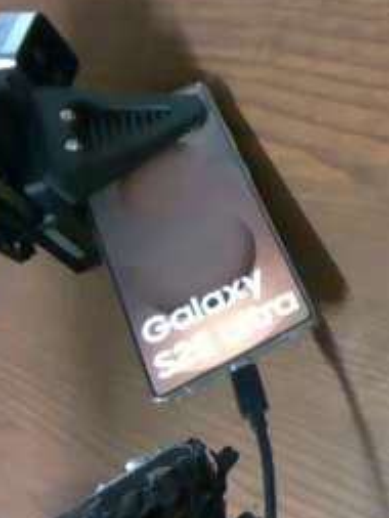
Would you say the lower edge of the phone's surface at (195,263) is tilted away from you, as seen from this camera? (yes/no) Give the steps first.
Normal (right, down, forward): [-0.37, -0.39, -0.84]
Result: No.

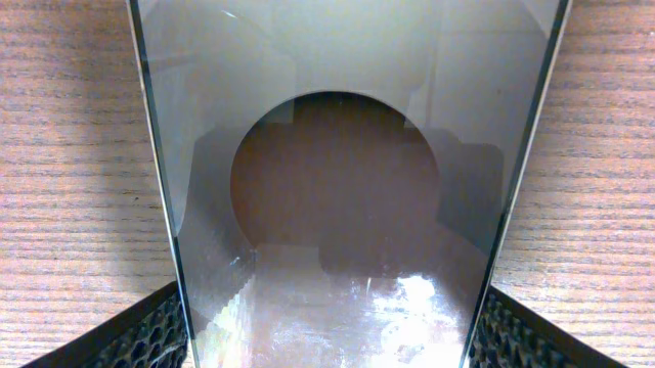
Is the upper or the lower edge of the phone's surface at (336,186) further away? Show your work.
Normal (right, down, forward): [-0.02, 0.39, -0.92]
Result: Lower.

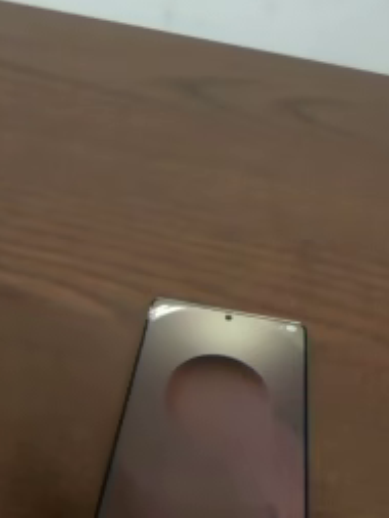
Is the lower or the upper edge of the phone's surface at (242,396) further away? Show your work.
Normal (right, down, forward): [0.12, -0.71, -0.70]
Result: Upper.

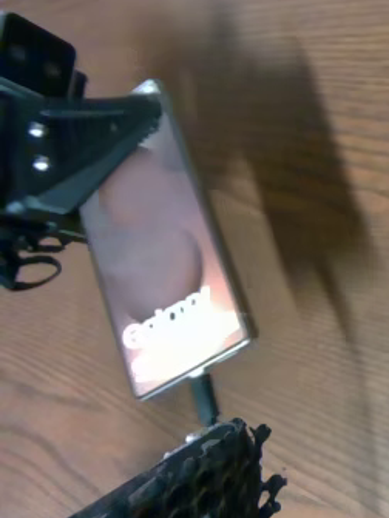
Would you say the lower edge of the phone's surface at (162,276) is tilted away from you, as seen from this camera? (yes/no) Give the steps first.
Normal (right, down, forward): [-0.65, -0.14, -0.75]
Result: No.

